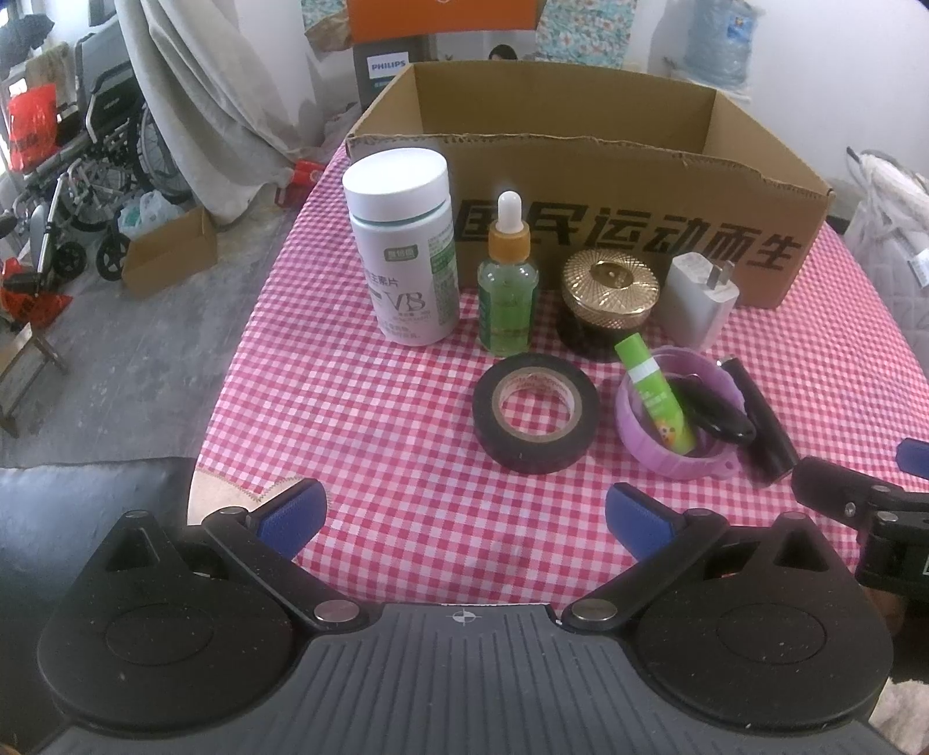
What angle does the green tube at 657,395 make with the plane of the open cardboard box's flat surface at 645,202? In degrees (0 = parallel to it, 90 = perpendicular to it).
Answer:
51 degrees
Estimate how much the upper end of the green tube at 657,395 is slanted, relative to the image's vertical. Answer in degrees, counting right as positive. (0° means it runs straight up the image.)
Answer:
-28
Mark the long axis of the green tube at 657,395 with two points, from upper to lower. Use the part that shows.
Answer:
625,338 and 687,454
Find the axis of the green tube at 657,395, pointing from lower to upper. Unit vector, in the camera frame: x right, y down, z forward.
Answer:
(-0.47, -0.87, 0.16)
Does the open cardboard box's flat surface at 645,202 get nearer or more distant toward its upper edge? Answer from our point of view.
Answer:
nearer
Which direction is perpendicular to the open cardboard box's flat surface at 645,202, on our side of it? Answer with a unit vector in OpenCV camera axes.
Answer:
(-0.05, 0.81, -0.58)
